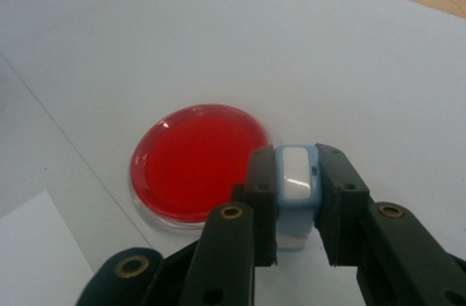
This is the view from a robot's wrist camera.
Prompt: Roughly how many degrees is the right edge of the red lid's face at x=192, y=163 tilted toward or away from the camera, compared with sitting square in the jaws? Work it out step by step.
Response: Normal (right, down, forward): x=-0.15, y=-0.56, z=-0.81
Line between the fingertips: x=0.99, y=0.01, z=-0.12
Result: toward the camera by 3 degrees

